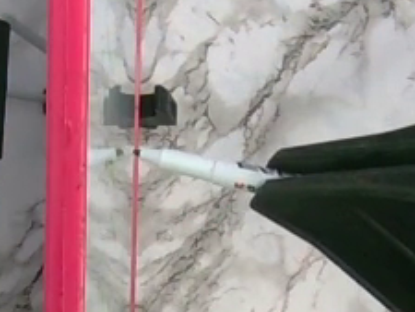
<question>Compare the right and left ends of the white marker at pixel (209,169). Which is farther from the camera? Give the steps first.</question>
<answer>Ends: right (282,185); left (137,153)
Axis, left to right (right, down, forward): [0.95, 0.21, -0.22]
Result: the left end</answer>
